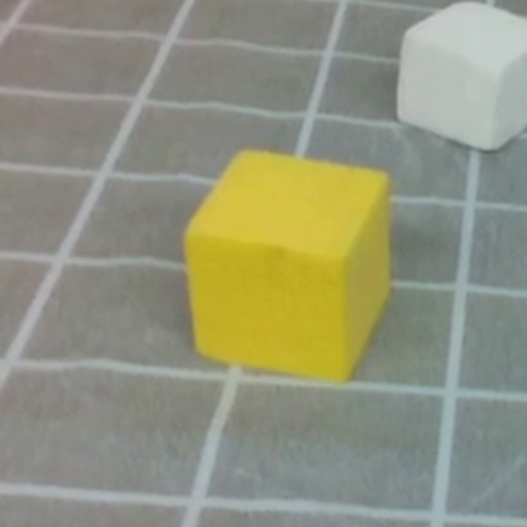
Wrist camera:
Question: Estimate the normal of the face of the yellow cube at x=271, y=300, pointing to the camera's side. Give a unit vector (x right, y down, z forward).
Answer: (-0.33, 0.57, -0.75)

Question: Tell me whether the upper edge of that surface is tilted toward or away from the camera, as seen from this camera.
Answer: toward

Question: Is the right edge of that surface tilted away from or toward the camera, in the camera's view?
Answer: toward

